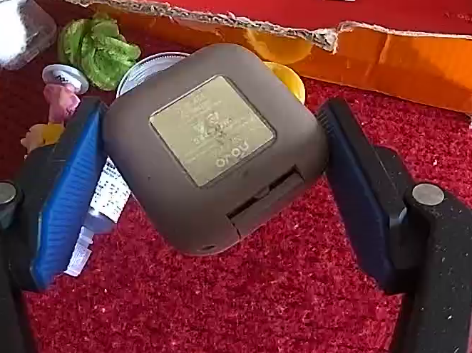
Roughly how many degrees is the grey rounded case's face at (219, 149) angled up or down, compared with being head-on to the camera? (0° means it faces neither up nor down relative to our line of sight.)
22° up
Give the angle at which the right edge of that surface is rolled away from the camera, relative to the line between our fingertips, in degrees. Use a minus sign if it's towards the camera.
-2
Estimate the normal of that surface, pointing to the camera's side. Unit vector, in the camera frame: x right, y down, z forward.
(0.02, -0.31, -0.95)
